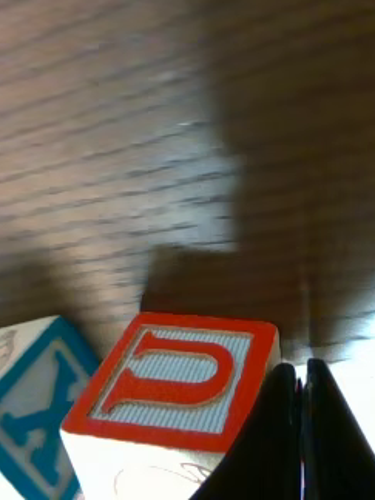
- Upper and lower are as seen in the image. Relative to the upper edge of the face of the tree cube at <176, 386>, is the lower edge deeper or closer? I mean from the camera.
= Closer
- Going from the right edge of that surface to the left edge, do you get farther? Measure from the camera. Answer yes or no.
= Yes
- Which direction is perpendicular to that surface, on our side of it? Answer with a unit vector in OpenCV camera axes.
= (-0.16, -0.78, -0.60)
